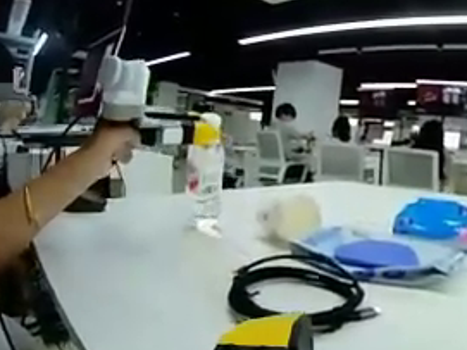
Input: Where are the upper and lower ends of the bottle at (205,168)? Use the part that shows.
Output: (208,112) and (207,224)
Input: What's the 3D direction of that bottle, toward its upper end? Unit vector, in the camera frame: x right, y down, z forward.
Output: x=0.03, y=-0.95, z=-0.32
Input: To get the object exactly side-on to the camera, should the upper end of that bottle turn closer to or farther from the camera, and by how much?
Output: turn it farther from the camera by 18°
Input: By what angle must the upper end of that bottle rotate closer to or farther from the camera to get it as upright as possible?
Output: turn it farther from the camera by 13°
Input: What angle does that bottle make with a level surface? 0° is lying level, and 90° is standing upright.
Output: 77°
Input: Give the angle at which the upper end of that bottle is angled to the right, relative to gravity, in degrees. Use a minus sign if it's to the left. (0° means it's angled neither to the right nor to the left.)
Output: -1
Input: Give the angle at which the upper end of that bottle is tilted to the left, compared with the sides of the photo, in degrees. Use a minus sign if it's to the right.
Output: 0
